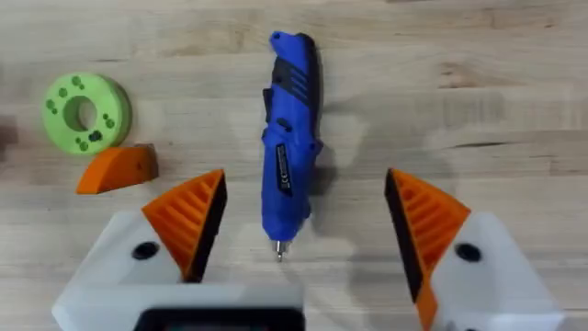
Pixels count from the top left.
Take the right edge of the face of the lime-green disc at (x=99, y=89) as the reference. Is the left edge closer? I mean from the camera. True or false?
False

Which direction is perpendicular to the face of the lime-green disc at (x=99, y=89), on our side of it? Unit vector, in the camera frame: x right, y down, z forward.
(-0.09, 0.08, -0.99)

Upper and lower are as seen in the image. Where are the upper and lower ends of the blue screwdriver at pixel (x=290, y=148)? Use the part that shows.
(x=302, y=33) and (x=279, y=261)

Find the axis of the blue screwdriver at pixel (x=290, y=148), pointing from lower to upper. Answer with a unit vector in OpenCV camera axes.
(0.10, -0.99, -0.03)

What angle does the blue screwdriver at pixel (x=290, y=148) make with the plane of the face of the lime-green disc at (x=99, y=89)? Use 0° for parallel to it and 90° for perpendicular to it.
3°

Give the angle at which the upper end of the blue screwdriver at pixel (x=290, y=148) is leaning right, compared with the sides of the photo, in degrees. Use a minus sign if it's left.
6

